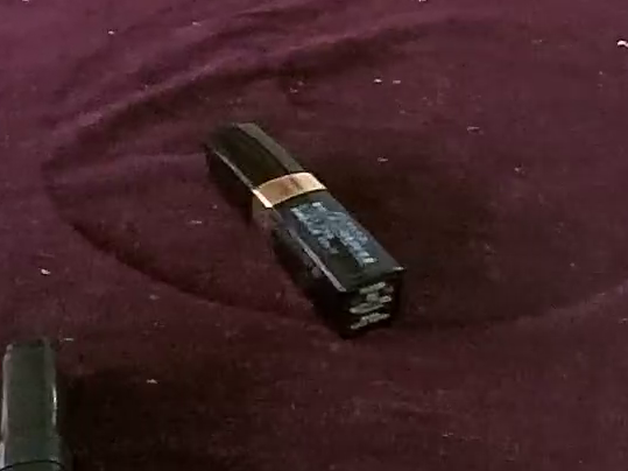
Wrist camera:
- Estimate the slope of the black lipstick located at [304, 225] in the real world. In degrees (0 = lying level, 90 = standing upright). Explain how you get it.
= Ends: lower [384, 326]; upper [217, 129]
Axis, upper to lower (right, down, forward): x=0.48, y=0.57, z=-0.66
Up: x=-0.04, y=-0.76, z=-0.65
Result: 2°
